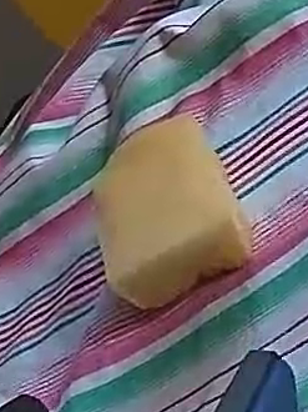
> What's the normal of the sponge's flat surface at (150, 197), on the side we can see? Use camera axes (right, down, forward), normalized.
x=-0.59, y=-0.46, z=-0.67
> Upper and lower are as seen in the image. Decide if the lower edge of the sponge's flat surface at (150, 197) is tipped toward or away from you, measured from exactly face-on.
toward
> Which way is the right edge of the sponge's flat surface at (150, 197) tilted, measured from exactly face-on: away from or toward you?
toward
